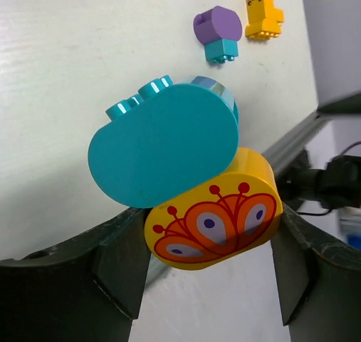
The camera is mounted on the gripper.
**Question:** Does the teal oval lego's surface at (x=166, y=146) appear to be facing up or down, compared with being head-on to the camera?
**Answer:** down

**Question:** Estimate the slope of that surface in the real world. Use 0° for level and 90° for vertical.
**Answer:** 54°

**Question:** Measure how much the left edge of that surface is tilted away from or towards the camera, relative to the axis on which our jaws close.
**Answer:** 1° towards

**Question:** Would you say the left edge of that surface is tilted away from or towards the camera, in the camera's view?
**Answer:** away

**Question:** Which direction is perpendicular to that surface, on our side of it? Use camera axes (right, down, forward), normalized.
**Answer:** x=-0.13, y=0.39, z=-0.91

